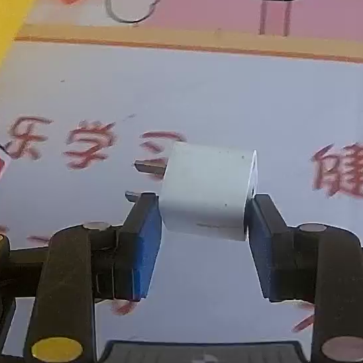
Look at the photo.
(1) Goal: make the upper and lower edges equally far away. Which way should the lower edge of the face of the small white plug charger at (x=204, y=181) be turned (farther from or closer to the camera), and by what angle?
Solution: Turn it farther from the camera by 25 deg
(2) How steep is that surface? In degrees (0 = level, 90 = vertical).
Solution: 1 deg
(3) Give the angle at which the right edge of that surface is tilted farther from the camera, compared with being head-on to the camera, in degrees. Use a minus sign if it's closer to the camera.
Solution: -7
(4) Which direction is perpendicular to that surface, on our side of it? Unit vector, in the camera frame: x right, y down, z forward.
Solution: [-0.15, -0.42, -0.90]
